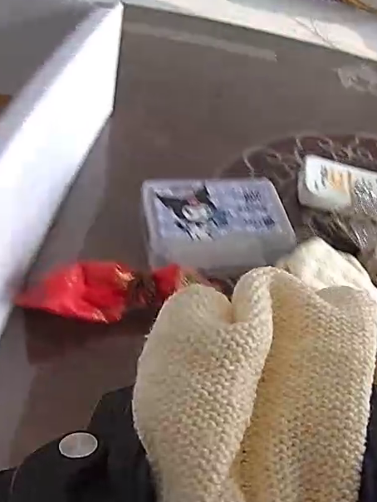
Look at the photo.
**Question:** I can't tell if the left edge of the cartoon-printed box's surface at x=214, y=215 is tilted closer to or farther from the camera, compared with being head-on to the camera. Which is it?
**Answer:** closer

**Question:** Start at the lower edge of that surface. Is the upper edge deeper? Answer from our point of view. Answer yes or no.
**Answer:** yes

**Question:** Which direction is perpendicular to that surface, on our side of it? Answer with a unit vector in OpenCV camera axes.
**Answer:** (0.15, -0.64, -0.76)

